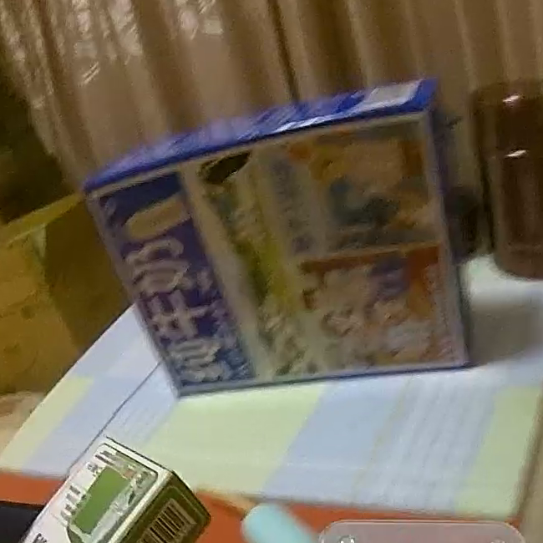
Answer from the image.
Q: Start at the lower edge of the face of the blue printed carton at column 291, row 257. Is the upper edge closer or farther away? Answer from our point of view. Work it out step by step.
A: Normal (right, down, forward): [-0.28, 0.47, -0.84]
Result: closer
